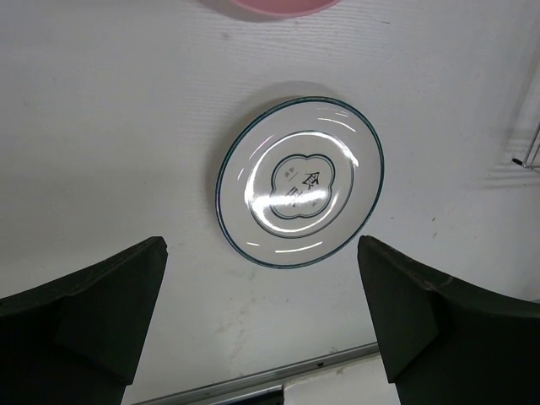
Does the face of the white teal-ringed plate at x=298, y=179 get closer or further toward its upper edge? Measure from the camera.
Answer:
Closer.
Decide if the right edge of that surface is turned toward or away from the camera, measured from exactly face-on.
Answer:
Away.
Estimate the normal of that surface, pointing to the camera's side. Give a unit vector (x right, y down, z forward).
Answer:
(0.33, 0.39, -0.86)
